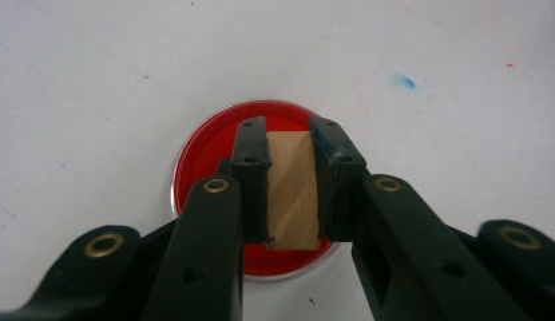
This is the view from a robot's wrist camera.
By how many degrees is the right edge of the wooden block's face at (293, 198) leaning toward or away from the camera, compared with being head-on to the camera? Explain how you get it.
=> Normal (right, down, forward): [0.02, -0.26, -0.97]
Result: Away by 4 degrees
